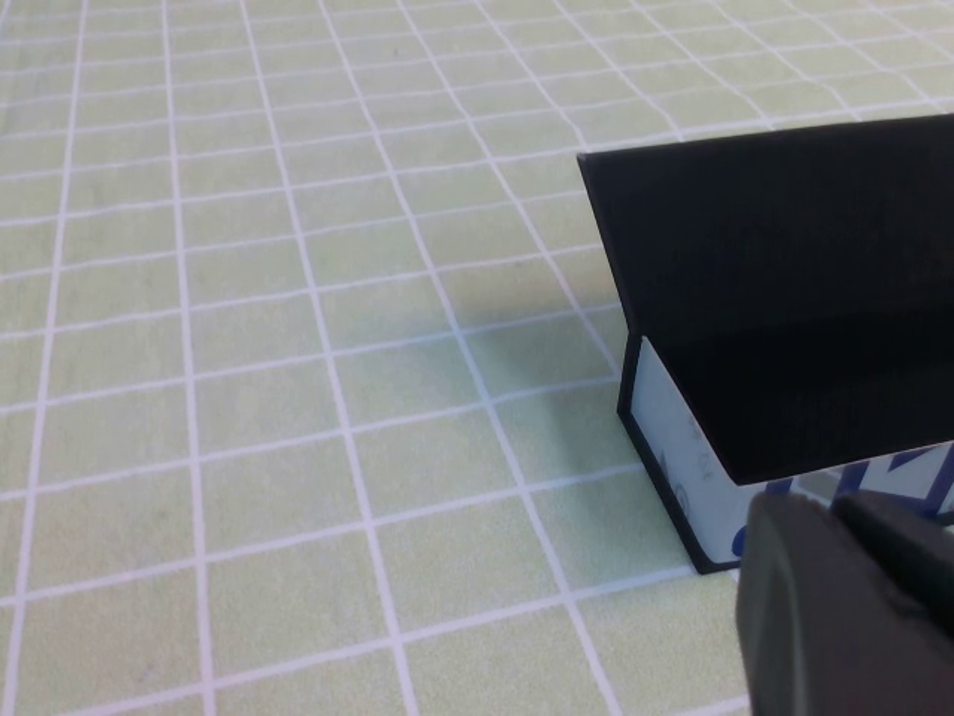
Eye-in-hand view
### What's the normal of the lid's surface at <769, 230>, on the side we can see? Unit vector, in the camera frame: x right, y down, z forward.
(0.14, -0.13, -0.98)

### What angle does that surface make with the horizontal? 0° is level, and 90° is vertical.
41 deg

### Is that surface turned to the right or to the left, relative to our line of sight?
Right

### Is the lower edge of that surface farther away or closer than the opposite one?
Closer

